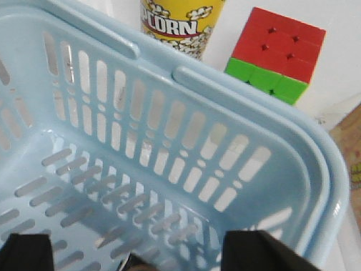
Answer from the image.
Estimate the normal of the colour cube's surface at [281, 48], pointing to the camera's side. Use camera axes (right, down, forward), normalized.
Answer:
(0.16, -0.49, -0.86)
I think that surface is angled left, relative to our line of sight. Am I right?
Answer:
no
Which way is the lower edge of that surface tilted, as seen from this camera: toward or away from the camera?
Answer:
toward
